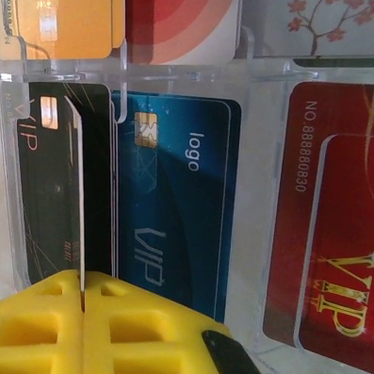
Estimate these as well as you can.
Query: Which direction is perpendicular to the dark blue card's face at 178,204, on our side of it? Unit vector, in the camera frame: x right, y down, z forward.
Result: [-0.31, 0.31, -0.90]
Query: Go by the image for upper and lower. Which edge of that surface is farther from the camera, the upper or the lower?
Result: lower
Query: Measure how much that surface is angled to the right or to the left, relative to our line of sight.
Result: left by 21°
